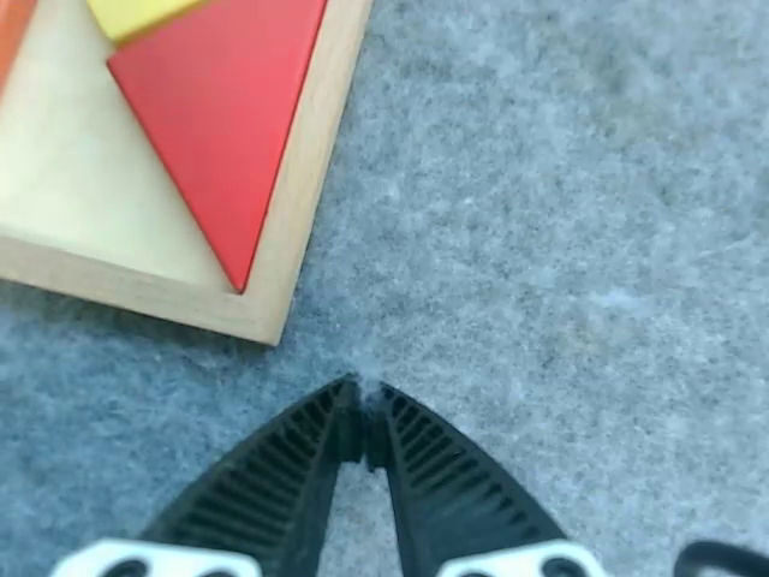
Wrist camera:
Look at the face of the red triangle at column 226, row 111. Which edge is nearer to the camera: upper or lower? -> lower
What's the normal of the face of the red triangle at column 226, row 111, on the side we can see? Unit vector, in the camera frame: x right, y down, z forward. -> (0.03, -0.12, -0.99)
